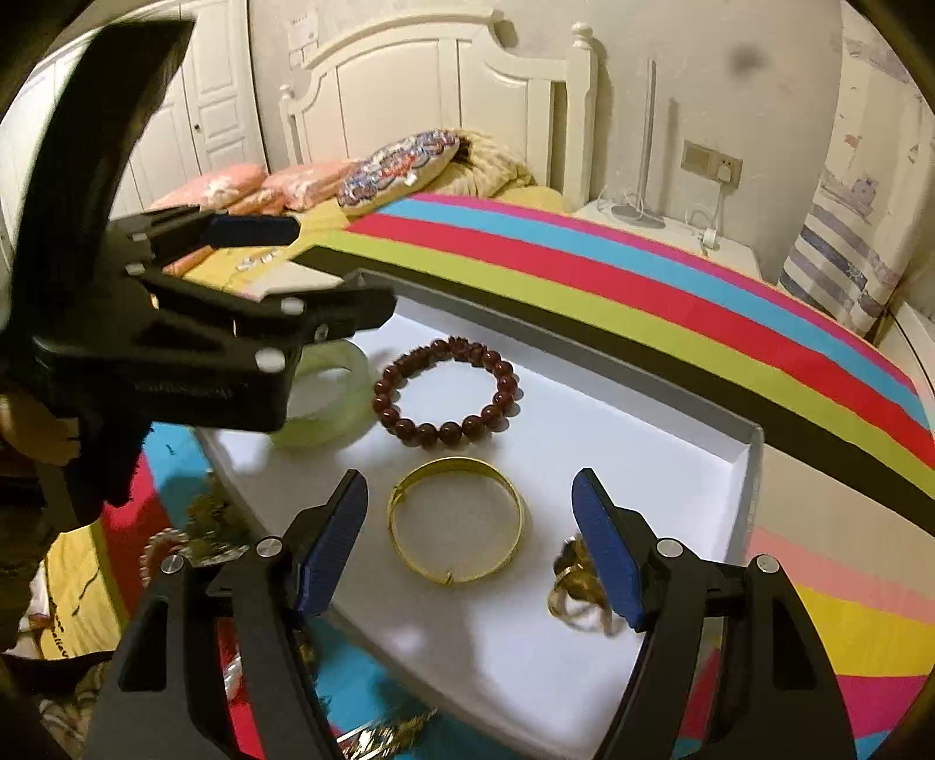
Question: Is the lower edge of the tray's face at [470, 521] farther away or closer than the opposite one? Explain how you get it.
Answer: Normal (right, down, forward): x=-0.06, y=-0.70, z=-0.71
Result: closer

